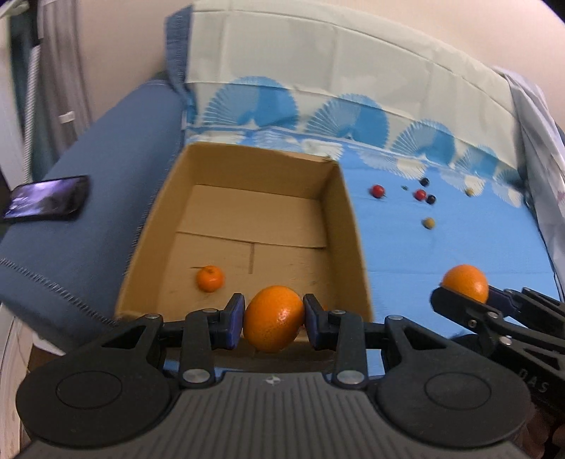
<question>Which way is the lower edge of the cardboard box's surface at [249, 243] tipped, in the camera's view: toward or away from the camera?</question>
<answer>Toward.</answer>
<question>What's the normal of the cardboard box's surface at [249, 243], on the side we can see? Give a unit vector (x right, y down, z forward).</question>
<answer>x=0.16, y=-0.65, z=-0.74</answer>
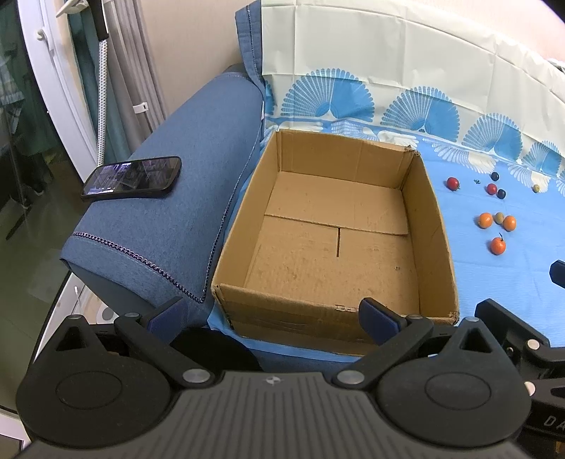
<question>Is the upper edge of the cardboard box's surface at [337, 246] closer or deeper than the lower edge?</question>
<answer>Deeper.</answer>
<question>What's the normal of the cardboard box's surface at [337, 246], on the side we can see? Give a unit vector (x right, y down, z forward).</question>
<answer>x=-0.01, y=-0.64, z=-0.77</answer>
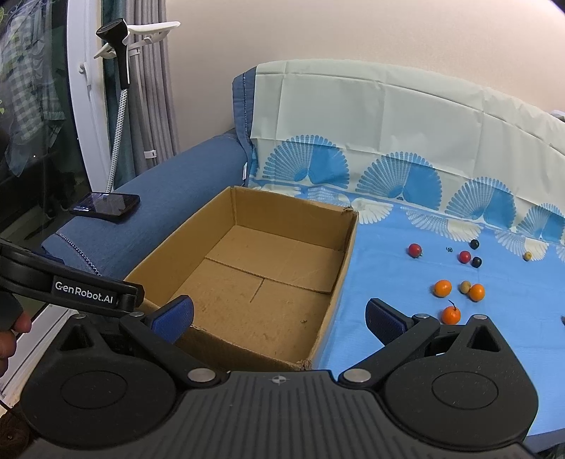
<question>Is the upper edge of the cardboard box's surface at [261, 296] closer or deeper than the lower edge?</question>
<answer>Deeper.</answer>
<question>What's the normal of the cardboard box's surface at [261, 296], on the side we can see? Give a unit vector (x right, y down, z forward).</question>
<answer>x=0.01, y=-0.82, z=-0.57</answer>
